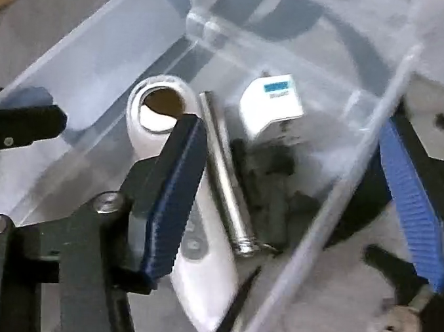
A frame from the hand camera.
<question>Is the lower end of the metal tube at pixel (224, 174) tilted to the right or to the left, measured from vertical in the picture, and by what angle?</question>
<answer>Right by 13°</answer>
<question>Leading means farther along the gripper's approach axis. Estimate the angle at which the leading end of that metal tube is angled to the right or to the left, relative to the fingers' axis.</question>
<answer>Left by 20°</answer>
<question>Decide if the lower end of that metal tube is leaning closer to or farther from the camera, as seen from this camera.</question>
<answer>Closer</answer>
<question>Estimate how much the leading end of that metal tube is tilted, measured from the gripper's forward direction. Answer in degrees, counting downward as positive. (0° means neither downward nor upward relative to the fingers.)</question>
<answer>-35</answer>
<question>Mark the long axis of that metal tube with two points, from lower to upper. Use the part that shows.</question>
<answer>(246, 257) and (206, 91)</answer>
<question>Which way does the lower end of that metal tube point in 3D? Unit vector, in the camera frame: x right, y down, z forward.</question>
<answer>(0.20, 0.91, -0.36)</answer>
